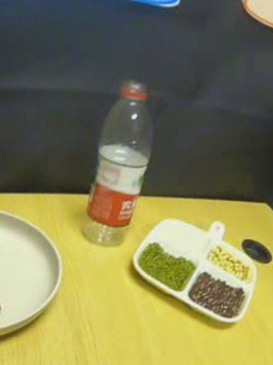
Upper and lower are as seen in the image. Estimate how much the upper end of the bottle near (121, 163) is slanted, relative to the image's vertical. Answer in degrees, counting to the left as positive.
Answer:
-11
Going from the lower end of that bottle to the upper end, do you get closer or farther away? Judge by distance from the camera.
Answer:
closer
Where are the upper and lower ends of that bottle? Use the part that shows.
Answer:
(133, 80) and (100, 244)
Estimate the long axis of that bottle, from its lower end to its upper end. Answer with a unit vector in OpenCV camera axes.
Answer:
[0.24, -0.94, -0.24]
